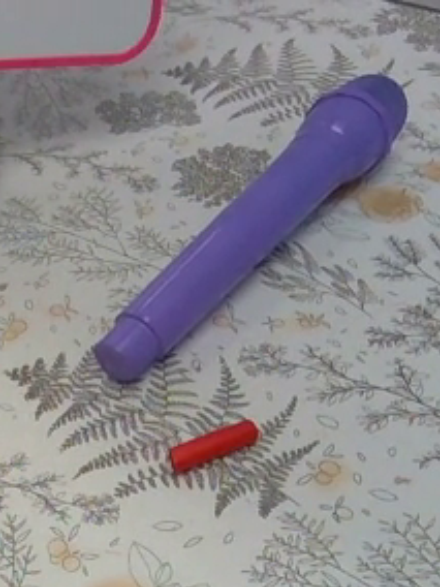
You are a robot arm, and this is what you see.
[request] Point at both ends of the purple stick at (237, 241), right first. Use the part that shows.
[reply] (396, 84) and (105, 370)
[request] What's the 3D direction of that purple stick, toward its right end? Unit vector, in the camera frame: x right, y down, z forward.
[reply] (0.56, -0.58, 0.59)
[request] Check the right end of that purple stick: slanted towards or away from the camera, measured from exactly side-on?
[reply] Away from the camera
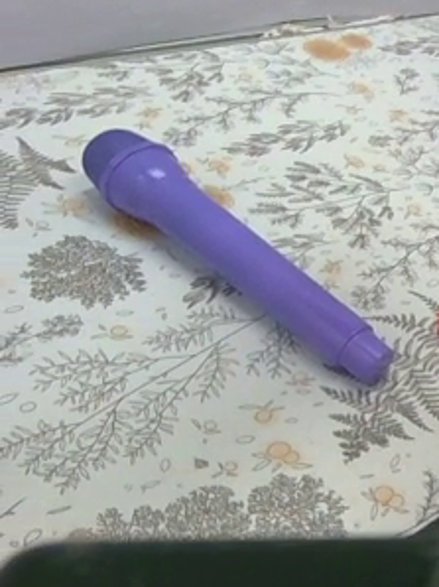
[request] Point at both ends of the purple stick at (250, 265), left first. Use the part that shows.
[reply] (93, 138) and (385, 373)
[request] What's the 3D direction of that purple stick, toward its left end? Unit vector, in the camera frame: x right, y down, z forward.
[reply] (-0.64, -0.58, 0.50)
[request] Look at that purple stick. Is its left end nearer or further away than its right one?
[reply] Further away
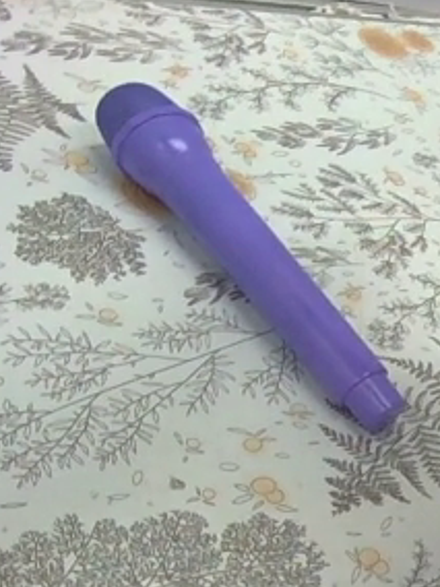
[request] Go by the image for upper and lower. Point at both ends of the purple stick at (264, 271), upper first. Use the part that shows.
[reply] (110, 90) and (392, 422)
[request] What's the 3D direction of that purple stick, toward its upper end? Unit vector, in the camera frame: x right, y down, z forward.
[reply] (-0.53, -0.70, 0.47)
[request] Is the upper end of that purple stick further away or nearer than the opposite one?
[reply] Further away
